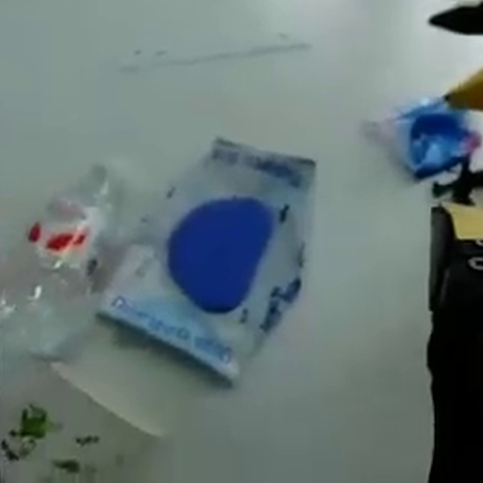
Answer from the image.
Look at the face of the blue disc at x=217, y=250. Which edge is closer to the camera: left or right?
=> The left edge.
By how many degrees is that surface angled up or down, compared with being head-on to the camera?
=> Up by 29 degrees.
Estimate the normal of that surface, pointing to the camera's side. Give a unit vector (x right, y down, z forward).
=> x=0.17, y=-0.51, z=-0.84
